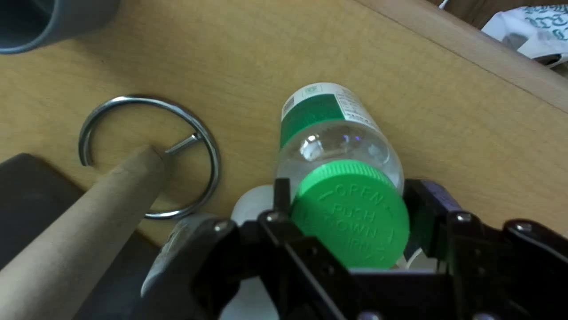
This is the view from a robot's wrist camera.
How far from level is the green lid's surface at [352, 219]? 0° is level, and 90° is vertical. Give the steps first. Normal (right, down, forward): [0.01, 0.22, -0.98]
Up: [0.01, 0.43, -0.90]
Result: 13°
